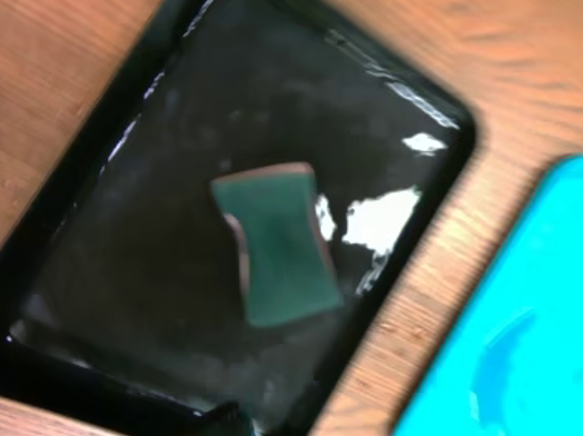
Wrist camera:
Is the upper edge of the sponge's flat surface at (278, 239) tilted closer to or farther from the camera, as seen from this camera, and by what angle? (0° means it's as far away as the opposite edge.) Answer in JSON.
{"direction": "closer", "degrees": 4}
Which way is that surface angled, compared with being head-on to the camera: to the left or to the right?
Left
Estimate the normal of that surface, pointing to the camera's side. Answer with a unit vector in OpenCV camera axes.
x=-0.12, y=0.04, z=-0.99
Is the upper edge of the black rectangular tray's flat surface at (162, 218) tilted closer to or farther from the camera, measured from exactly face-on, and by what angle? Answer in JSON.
{"direction": "closer", "degrees": 5}
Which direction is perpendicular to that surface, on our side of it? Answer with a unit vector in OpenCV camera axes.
x=0.00, y=0.07, z=-1.00
